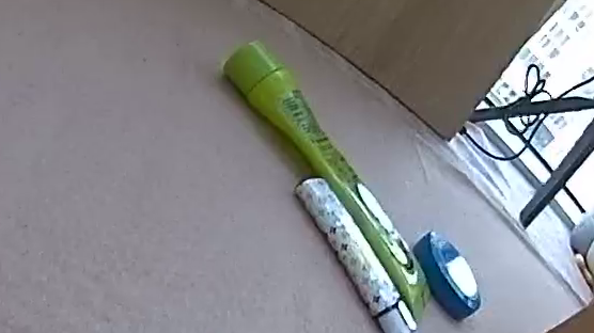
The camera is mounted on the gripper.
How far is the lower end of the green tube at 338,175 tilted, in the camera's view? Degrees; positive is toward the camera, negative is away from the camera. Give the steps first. Ends: lower 427,308; upper 235,52
Axis, upper to lower (right, down, forward): x=0.62, y=0.78, z=-0.07
Result: 2
